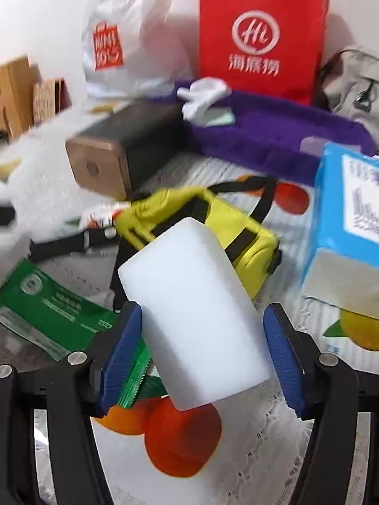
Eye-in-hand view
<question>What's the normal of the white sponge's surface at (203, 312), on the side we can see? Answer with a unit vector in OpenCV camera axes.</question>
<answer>[-0.35, -0.31, -0.88]</answer>
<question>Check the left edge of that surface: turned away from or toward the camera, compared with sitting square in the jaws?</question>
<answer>Away</answer>
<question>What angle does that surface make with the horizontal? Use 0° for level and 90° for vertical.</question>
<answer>28 degrees</answer>
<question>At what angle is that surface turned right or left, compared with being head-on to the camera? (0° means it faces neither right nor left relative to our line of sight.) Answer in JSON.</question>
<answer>{"direction": "left", "degrees": 18}</answer>
